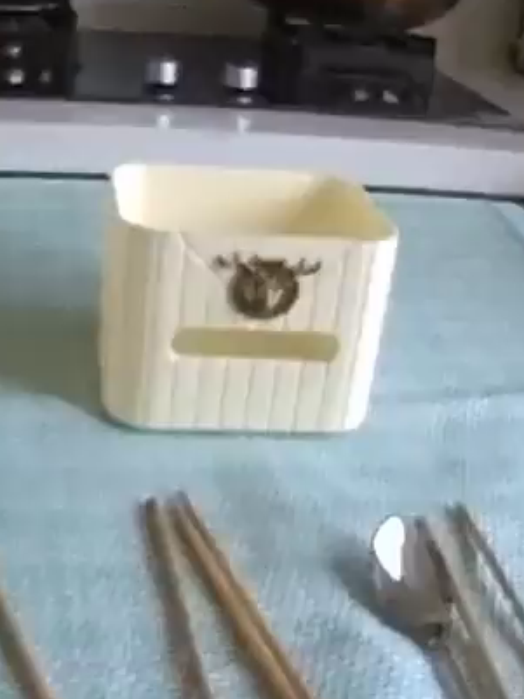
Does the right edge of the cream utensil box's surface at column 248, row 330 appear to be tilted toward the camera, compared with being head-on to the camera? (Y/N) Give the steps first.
Normal (right, down, forward): x=0.17, y=0.46, z=-0.87
Result: N
